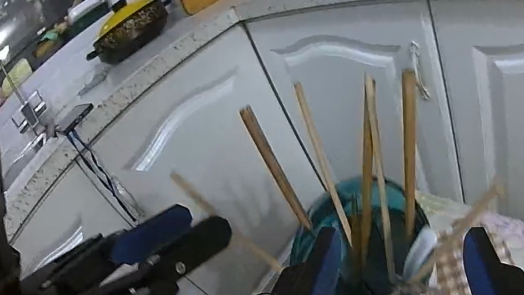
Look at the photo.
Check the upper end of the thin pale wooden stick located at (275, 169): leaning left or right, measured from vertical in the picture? Left
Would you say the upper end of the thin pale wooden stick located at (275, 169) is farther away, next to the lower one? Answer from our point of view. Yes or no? No
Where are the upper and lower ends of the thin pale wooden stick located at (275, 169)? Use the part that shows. (244, 108) and (310, 230)
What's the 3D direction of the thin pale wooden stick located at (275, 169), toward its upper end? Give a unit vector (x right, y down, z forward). [-0.47, -0.88, -0.07]
